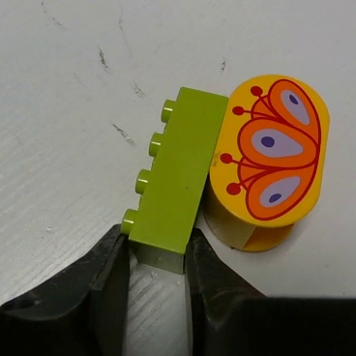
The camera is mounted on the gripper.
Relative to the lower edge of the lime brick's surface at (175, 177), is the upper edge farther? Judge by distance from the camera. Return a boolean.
True
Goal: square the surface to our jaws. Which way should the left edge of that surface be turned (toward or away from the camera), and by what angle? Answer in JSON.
{"turn": "toward", "degrees": 1}
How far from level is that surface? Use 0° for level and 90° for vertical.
8 degrees
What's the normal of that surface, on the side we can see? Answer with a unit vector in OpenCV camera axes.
[-0.01, -0.34, -0.94]
